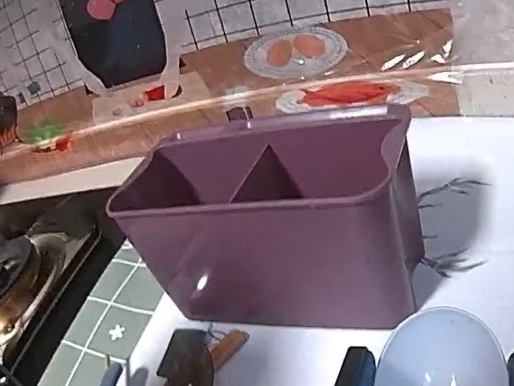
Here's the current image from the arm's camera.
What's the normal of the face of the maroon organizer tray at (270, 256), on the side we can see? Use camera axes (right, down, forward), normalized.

x=-0.37, y=0.63, z=-0.68

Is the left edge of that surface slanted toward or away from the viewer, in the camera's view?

away

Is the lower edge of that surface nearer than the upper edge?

no

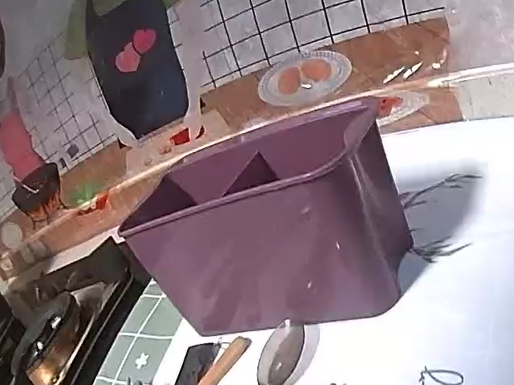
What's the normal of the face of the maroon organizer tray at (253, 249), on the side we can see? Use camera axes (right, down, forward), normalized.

x=-0.41, y=0.58, z=-0.71

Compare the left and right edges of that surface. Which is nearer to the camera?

right

